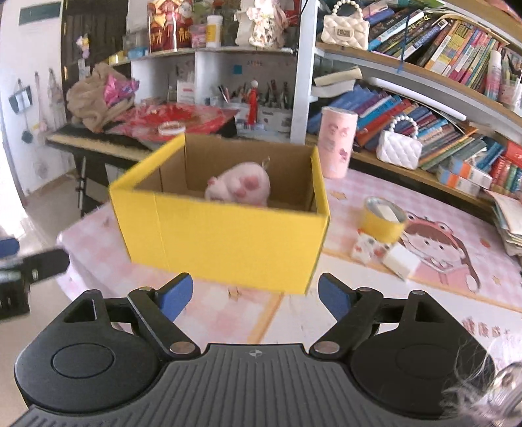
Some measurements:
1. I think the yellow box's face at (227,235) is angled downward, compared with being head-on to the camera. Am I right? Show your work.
Normal (right, down, forward): x=-0.14, y=0.56, z=-0.81
Result: Yes
